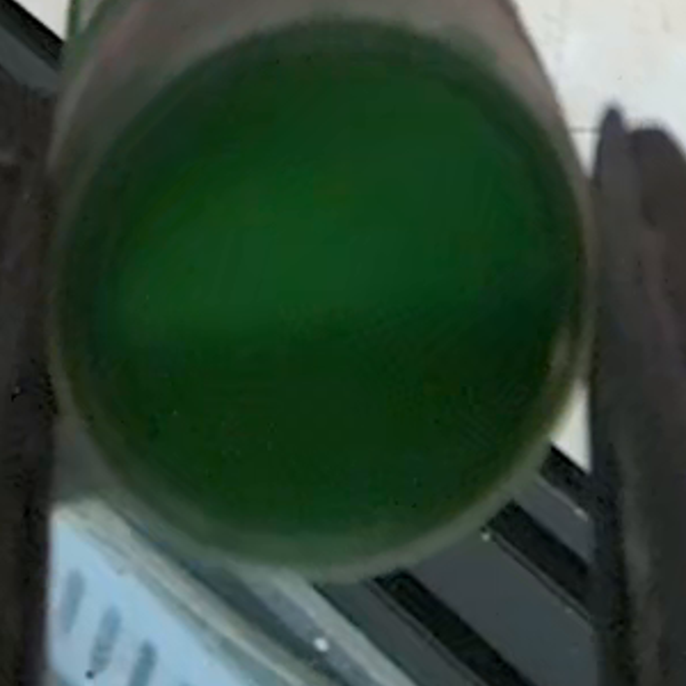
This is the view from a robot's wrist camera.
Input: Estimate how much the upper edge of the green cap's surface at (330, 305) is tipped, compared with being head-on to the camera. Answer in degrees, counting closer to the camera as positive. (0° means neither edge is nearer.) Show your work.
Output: Normal (right, down, forward): x=0.09, y=0.60, z=-0.79
Result: 36
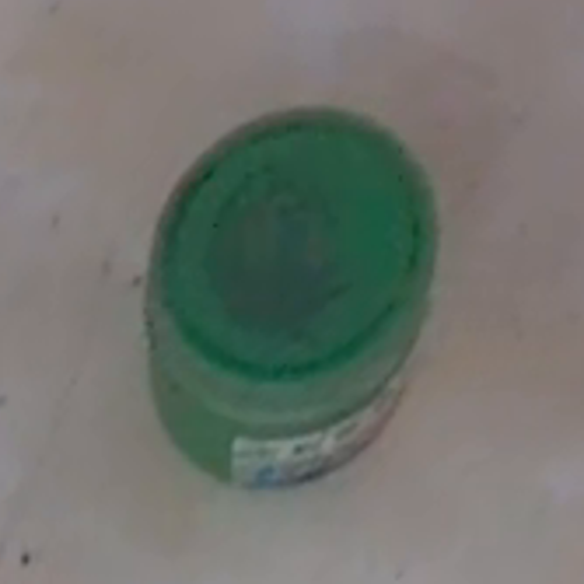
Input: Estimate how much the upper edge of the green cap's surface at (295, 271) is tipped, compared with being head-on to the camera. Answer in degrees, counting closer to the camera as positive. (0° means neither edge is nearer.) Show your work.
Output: Normal (right, down, forward): x=-0.07, y=-0.31, z=-0.95
Result: -19
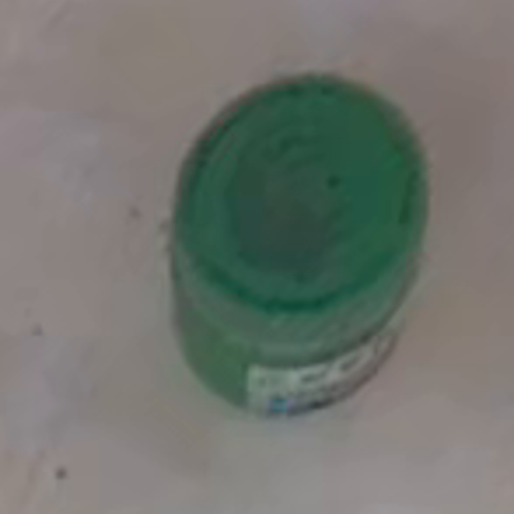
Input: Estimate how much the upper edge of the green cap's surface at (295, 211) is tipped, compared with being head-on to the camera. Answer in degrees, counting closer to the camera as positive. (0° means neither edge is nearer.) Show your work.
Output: Normal (right, down, forward): x=-0.04, y=-0.32, z=-0.95
Result: -19
